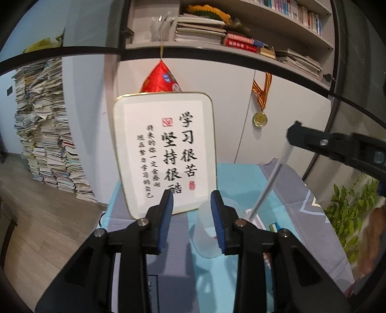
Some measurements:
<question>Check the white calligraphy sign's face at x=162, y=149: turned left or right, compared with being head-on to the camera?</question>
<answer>Right.</answer>
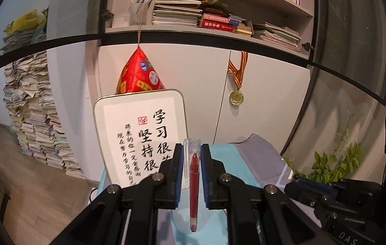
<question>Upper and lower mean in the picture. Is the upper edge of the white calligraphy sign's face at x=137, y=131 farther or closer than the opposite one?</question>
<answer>Closer.</answer>
